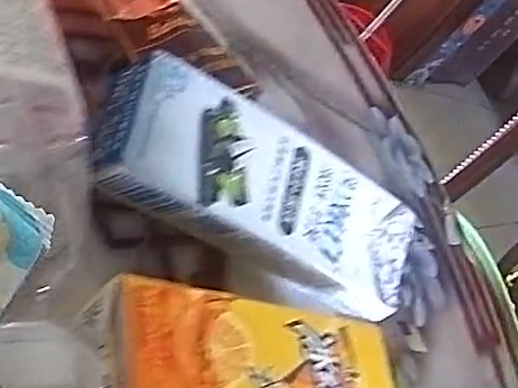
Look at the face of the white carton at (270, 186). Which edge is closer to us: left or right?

Left.

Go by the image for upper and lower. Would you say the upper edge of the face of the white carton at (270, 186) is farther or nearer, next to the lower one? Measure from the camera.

Farther.

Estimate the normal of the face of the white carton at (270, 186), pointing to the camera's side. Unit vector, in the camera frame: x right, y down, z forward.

x=0.61, y=-0.12, z=-0.78

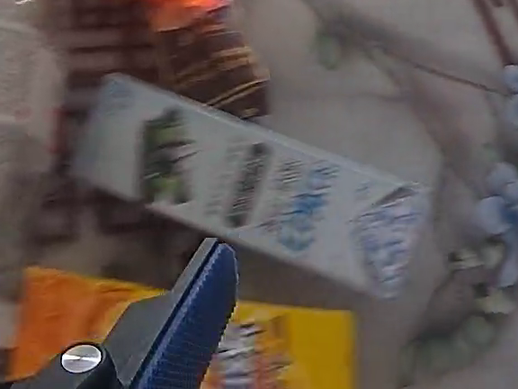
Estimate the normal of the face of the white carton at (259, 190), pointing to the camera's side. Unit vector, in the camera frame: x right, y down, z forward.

x=0.01, y=0.01, z=-1.00

